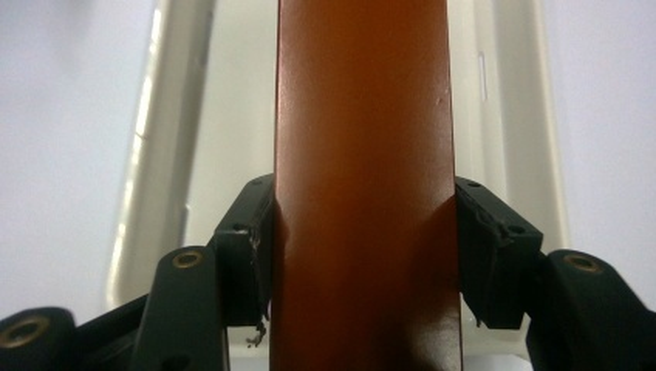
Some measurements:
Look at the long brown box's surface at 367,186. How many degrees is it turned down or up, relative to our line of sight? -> Up by 6°
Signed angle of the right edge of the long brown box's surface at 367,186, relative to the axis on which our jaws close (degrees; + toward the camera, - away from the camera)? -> 0
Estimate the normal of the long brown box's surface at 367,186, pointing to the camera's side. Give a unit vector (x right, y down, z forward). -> x=0.01, y=-0.11, z=-0.99
